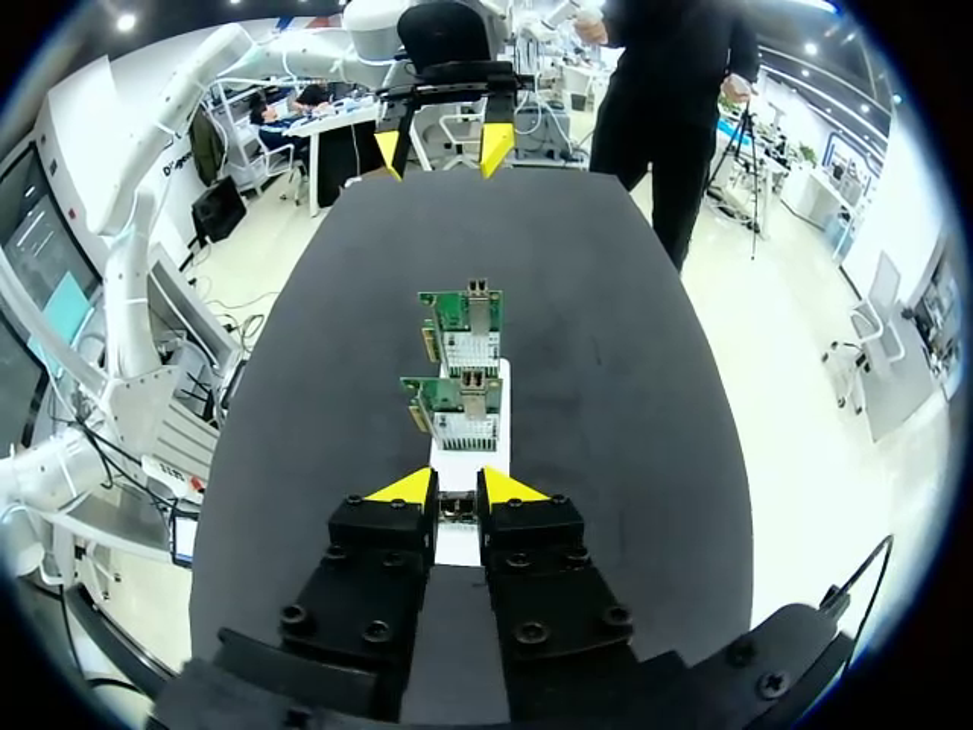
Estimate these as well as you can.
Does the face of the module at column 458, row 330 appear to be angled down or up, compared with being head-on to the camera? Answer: down
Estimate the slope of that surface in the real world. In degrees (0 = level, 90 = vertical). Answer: 86°
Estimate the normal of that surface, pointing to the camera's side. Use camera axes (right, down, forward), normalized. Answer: (-0.04, 0.81, -0.59)
